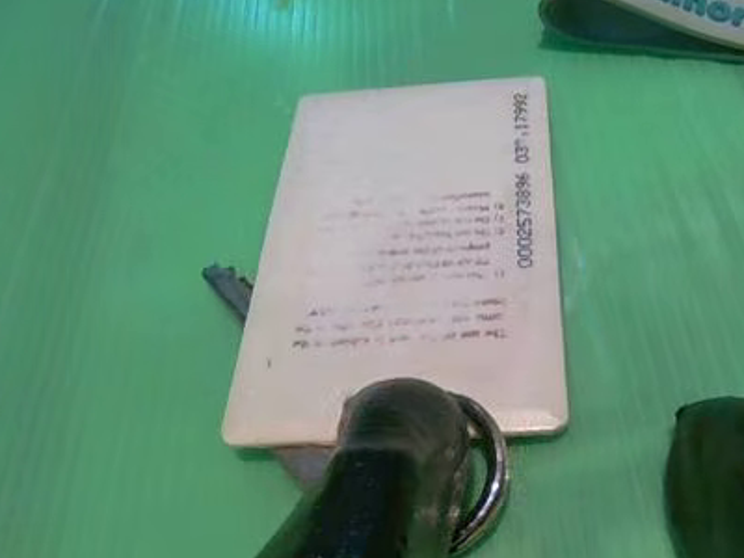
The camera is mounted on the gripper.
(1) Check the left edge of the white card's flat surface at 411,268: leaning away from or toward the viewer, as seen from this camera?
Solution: away
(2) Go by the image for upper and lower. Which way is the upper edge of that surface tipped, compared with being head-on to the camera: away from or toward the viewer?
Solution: away
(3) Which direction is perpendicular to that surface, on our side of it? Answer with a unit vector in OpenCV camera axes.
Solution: [-0.26, -0.62, -0.74]
